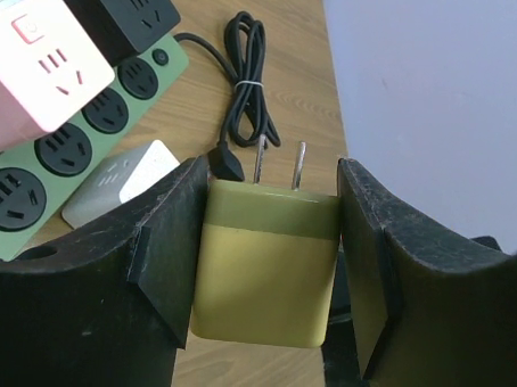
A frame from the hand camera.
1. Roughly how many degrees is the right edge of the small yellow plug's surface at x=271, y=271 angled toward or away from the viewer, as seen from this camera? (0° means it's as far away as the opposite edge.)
Away by 2 degrees.
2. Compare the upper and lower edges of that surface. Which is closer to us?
Upper.
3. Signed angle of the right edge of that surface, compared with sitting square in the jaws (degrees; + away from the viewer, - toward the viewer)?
4
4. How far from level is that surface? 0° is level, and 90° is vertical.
58 degrees.
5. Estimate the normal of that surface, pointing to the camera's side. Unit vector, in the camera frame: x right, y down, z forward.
(0.00, 0.11, -0.99)
